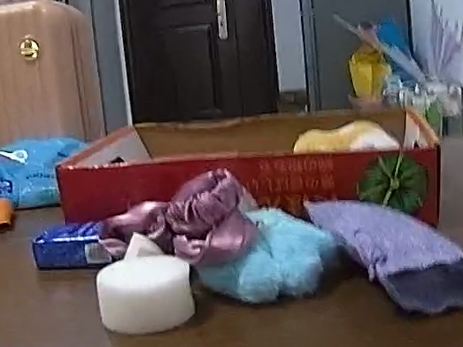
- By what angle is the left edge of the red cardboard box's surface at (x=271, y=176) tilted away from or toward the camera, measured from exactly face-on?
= Away by 5°.
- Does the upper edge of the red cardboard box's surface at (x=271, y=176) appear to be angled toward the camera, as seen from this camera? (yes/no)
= Yes.
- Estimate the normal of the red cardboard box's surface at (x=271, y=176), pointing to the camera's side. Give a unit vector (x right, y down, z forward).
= x=-0.15, y=0.26, z=-0.95
